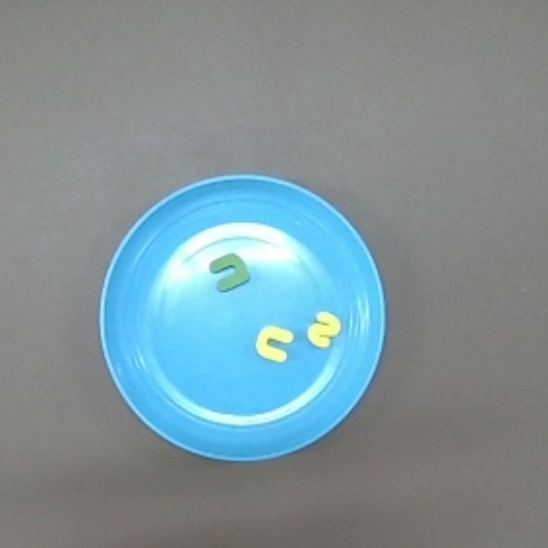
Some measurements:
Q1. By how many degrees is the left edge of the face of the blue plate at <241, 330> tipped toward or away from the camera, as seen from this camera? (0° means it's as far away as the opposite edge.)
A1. toward by 2 deg

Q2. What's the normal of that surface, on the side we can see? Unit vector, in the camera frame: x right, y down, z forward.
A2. x=0.08, y=-0.02, z=-1.00

